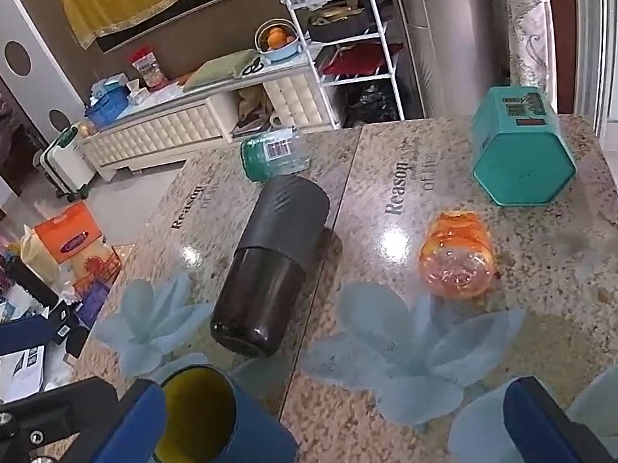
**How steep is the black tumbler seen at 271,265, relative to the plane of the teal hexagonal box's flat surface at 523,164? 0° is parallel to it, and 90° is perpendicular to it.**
80 degrees

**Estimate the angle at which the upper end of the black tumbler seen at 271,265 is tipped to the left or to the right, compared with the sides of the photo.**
right by 19 degrees

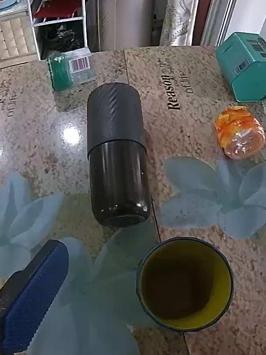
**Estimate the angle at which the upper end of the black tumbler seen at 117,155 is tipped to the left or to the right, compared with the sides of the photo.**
left by 3 degrees

